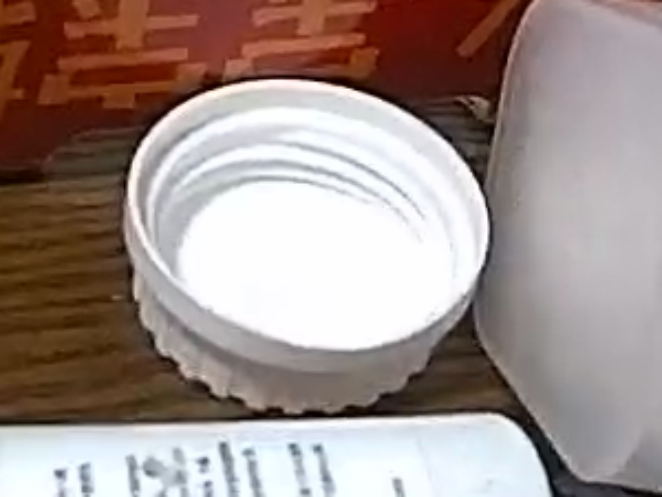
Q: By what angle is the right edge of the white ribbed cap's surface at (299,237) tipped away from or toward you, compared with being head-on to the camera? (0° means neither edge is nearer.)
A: 7 deg away.
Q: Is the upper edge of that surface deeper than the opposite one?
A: Yes.
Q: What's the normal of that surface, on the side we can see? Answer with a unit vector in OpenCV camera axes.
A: [0.12, -0.59, -0.80]
